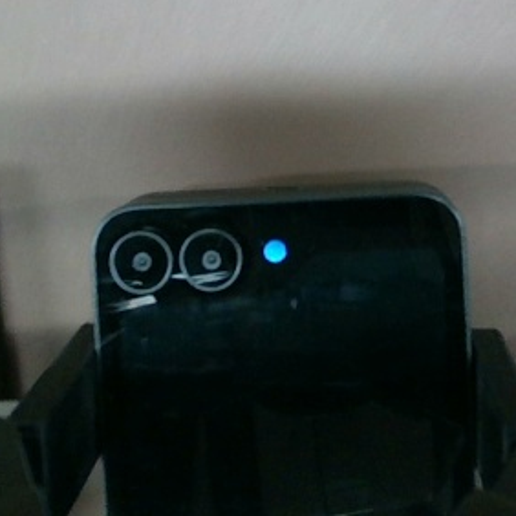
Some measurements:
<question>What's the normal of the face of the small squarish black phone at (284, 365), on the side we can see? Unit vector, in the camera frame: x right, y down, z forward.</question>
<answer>[-0.10, 0.23, -0.97]</answer>
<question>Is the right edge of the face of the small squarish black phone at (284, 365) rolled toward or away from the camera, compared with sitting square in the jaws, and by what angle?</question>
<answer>0 degrees</answer>
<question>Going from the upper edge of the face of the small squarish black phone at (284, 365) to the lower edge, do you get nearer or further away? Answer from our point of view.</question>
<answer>Further away</answer>
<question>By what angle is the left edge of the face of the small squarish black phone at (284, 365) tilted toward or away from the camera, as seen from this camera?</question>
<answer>4 degrees away</answer>
